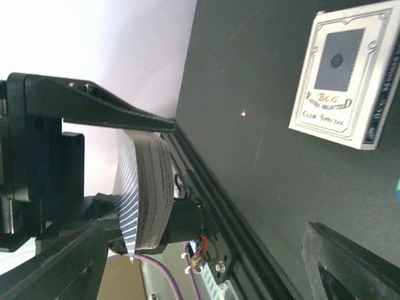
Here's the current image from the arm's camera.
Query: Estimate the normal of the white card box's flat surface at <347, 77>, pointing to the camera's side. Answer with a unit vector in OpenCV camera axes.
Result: [-0.90, -0.01, -0.44]
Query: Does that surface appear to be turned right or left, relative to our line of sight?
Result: left
